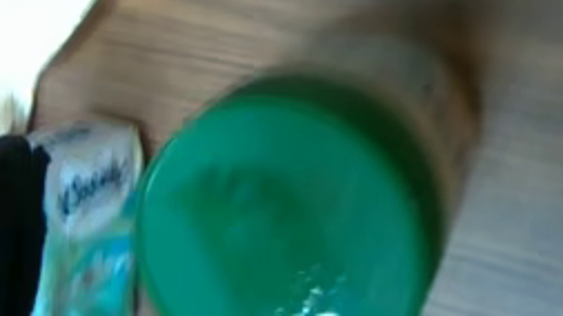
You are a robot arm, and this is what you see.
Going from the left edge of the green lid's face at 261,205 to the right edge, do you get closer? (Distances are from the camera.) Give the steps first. Normal (right, down, forward): x=-0.36, y=0.35, z=-0.87
Result: yes
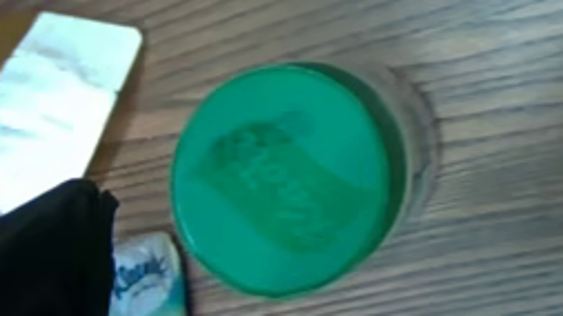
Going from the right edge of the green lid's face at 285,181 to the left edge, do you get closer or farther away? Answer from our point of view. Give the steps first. Normal (right, down, forward): x=-0.30, y=0.09, z=-0.95
Result: farther away
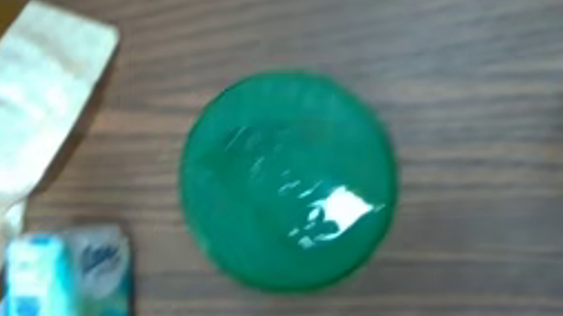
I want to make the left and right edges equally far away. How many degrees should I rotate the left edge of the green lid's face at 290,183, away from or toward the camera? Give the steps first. Normal (right, down, forward): x=-0.10, y=-0.03, z=-0.99
Result: turn it 5° toward the camera
